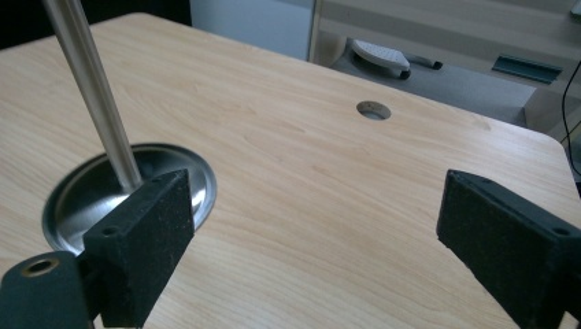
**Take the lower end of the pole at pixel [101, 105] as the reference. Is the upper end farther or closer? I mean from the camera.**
closer

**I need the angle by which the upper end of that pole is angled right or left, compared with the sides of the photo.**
21° left

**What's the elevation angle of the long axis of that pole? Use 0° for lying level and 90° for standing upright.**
88°

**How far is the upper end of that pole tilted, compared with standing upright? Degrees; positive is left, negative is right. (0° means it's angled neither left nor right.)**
0

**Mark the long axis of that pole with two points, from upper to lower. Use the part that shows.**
[59, 0] and [135, 192]

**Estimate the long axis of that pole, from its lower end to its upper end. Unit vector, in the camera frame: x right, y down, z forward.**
[0.07, -0.75, -0.66]

